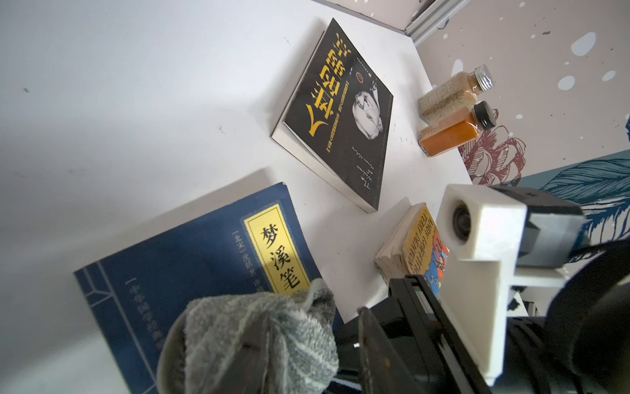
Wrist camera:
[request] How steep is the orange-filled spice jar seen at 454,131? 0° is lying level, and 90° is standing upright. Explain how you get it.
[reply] Ends: left 420,147; right 493,113
Axis, right to left (right, down, forward): [-0.61, 0.27, 0.75]
Up: [0.60, -0.26, -0.76]
Result: 89°
